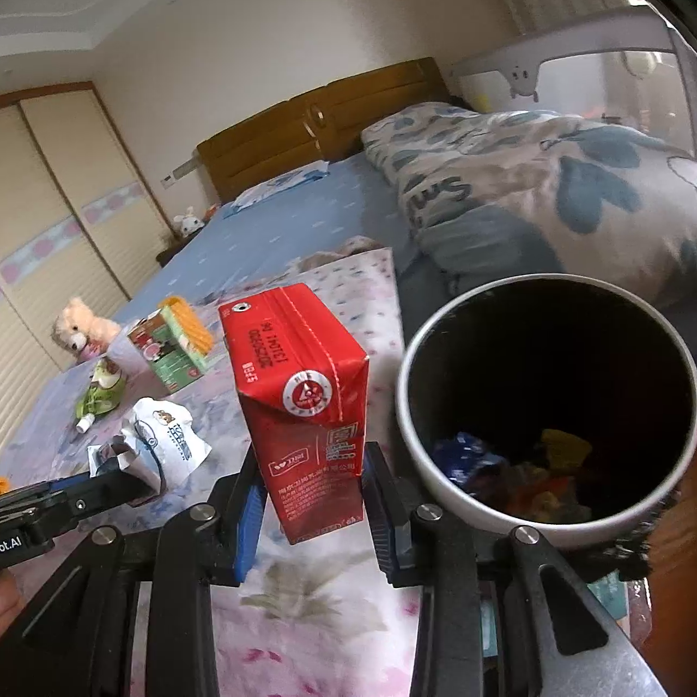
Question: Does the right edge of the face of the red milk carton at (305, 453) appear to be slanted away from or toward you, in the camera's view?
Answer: Away from me

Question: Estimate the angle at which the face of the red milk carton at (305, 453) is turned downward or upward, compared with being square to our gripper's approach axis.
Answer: Downward by 21°

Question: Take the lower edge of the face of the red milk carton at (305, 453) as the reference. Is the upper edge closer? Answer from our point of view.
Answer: Yes

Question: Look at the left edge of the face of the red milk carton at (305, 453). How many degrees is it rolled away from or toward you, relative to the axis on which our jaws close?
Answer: Toward me by 13°

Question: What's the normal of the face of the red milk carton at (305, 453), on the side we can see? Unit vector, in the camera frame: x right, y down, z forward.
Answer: x=0.31, y=0.53, z=-0.79

